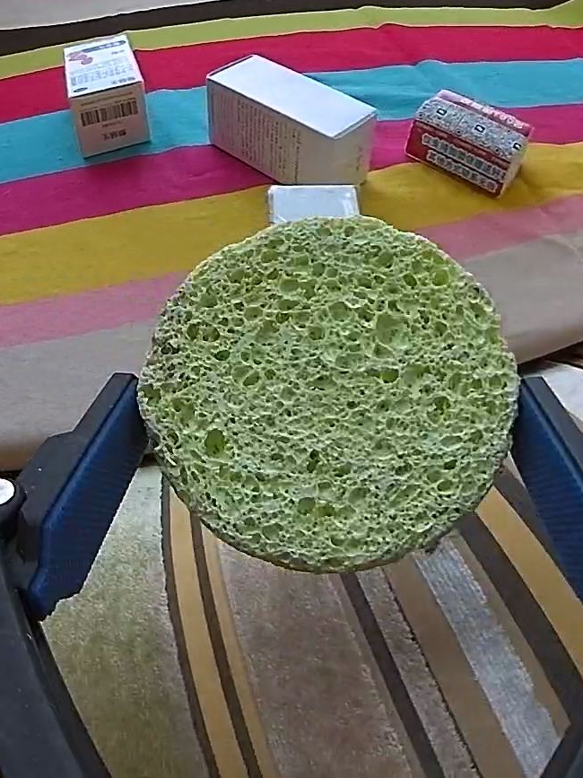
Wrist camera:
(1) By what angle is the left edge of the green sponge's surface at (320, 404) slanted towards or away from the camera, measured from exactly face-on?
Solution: Away by 2°.
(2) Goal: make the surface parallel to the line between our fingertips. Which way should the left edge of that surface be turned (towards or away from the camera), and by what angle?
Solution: Turn it towards the camera by 3°.
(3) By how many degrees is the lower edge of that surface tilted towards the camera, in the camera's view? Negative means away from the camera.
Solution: 17
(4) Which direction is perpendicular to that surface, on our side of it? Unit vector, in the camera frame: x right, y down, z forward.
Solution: x=-0.09, y=-0.31, z=-0.95
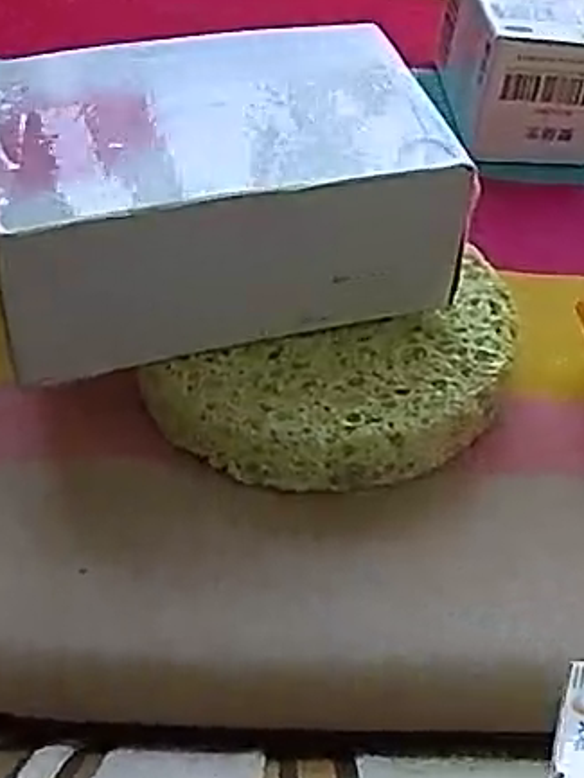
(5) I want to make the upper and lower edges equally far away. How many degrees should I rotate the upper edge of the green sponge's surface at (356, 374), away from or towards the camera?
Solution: Turn it towards the camera by 49°.
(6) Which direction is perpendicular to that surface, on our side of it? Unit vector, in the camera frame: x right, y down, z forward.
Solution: x=0.04, y=-0.74, z=-0.67
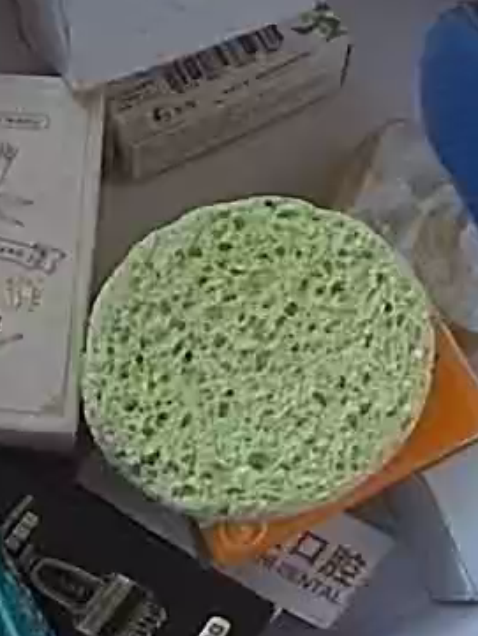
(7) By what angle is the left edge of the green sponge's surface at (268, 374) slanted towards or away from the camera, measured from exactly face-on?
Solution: Towards by 5°.
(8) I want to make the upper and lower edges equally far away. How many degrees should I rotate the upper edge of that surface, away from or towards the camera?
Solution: Turn it towards the camera by 12°.
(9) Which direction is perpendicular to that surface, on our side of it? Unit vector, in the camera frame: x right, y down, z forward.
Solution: x=0.05, y=-0.26, z=-0.96
